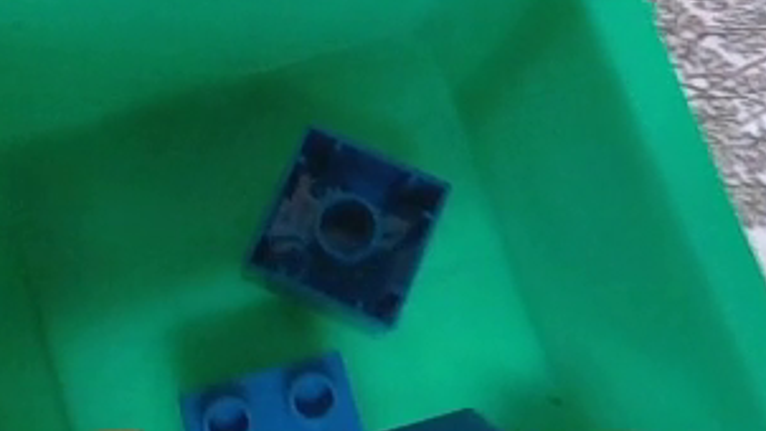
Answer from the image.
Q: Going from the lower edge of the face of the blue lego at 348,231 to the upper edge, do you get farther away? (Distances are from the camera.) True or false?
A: True
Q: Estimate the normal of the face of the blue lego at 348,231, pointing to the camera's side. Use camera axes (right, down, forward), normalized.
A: x=0.18, y=-0.19, z=-0.97
